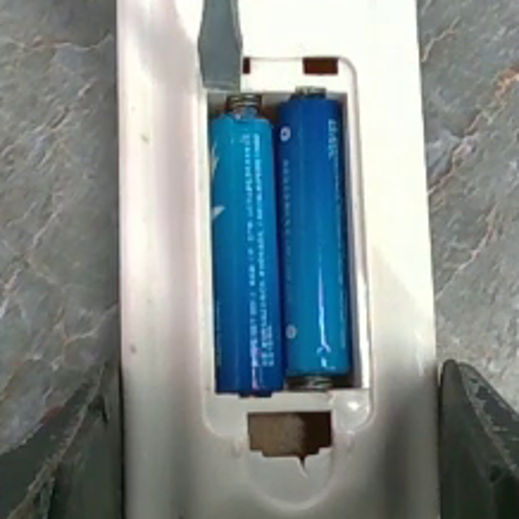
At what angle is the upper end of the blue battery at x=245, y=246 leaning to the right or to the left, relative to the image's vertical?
2° left
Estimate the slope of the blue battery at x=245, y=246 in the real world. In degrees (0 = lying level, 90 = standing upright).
2°
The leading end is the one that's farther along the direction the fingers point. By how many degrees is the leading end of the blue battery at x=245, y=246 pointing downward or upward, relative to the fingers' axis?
33° up
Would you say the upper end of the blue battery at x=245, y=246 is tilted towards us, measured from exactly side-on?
No
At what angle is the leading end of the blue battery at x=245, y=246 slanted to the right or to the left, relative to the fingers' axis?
2° left
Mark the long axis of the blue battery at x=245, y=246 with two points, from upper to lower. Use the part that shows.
x=240, y=96 and x=250, y=394
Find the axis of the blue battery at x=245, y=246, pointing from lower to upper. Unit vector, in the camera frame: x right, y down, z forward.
x=-0.03, y=-0.99, z=0.15
